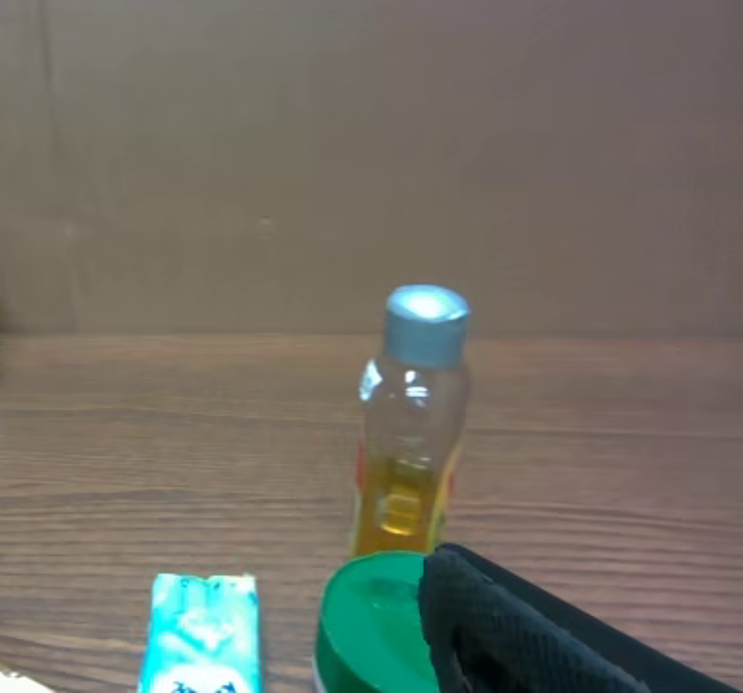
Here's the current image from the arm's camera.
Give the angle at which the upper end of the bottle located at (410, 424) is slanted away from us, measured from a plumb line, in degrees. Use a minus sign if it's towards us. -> 5
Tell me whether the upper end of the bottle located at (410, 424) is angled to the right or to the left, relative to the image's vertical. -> to the right
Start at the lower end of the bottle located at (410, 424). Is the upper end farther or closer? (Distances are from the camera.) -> closer
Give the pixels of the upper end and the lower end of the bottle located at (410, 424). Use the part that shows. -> (433, 286) and (386, 564)
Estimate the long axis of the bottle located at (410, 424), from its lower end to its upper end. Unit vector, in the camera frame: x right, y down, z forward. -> (0.12, -0.94, -0.33)
